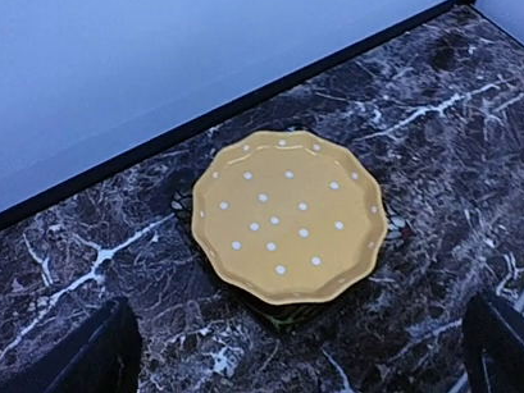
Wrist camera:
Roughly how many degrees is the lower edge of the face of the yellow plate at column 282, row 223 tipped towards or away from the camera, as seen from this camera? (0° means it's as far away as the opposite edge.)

24° towards.

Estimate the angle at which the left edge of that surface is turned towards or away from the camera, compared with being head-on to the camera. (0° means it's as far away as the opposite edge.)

7° towards.

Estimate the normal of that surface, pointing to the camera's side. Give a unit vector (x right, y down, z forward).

(0.07, -0.46, -0.88)

